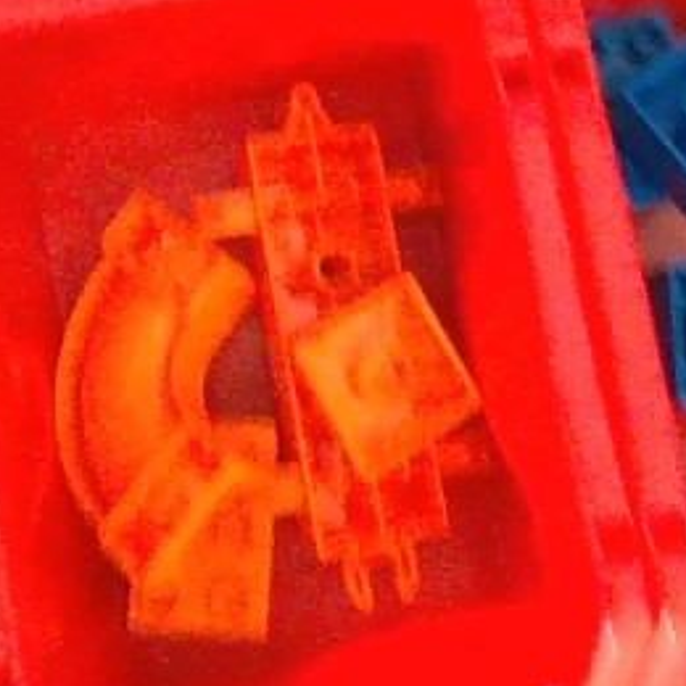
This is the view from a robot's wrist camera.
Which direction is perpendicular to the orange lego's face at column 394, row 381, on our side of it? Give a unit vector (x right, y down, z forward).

[0.10, 0.01, -0.99]

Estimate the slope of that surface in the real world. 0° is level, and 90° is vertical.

3°.

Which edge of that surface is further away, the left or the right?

Right.

